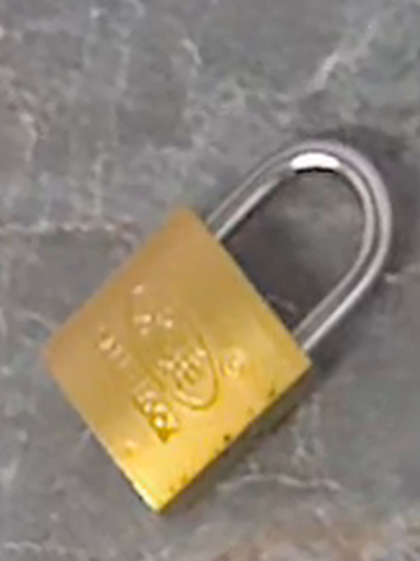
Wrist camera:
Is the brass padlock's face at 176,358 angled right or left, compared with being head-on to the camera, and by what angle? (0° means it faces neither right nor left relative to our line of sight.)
17° left
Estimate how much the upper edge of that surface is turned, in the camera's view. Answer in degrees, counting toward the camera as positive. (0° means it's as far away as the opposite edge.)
-13
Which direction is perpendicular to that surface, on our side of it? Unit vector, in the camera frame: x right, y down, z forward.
(-0.27, -0.26, -0.93)
